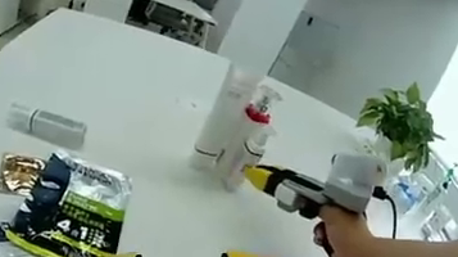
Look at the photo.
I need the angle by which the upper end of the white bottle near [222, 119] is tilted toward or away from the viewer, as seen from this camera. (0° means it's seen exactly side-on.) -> Toward by 22 degrees
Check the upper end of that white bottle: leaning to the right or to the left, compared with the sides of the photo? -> Right
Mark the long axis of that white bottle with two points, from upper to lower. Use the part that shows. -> [247, 70] and [196, 169]
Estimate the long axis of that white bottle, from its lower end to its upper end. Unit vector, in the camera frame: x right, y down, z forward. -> x=0.44, y=-0.82, z=-0.38
